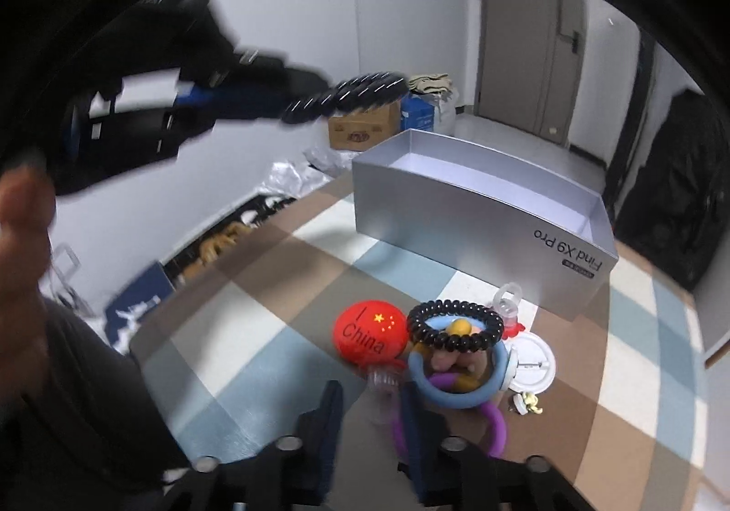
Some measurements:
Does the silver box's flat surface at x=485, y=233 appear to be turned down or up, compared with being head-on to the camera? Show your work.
Normal (right, down, forward): [-0.52, 0.58, -0.62]
Result: down

